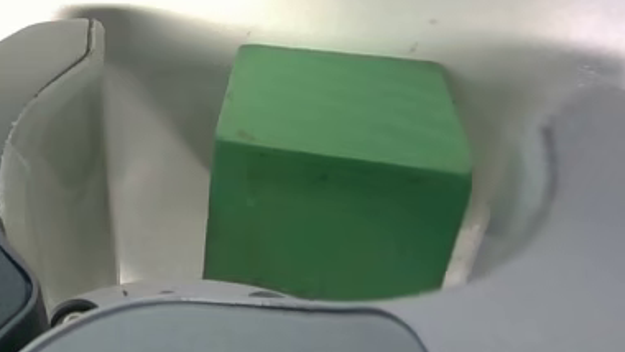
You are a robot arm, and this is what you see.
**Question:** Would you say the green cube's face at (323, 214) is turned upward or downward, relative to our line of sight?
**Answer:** downward

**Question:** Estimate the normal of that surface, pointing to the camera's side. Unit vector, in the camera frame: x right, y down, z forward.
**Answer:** (0.03, 0.51, -0.86)

